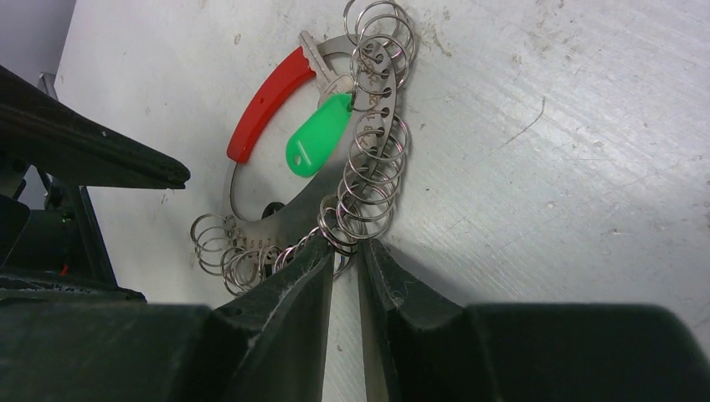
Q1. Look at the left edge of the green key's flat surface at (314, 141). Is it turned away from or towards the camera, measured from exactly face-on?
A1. Away from the camera

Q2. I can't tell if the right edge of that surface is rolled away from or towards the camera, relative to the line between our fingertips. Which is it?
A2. Towards the camera

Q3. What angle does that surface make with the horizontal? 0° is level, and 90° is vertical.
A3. 8 degrees

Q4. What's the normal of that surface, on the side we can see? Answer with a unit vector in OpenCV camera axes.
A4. x=-0.58, y=0.06, z=-0.81

